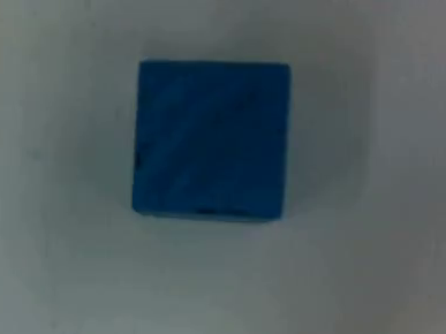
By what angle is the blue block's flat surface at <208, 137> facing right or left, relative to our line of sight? 0 degrees
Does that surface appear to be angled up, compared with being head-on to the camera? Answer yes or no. yes
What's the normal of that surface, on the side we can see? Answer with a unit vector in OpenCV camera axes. [0.02, -0.19, -0.98]
